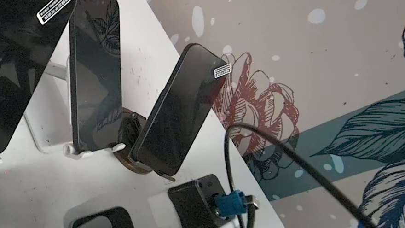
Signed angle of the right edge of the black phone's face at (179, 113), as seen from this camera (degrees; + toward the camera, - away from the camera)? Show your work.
Normal (right, down, forward): (0.71, 0.25, -0.66)
Result: -44
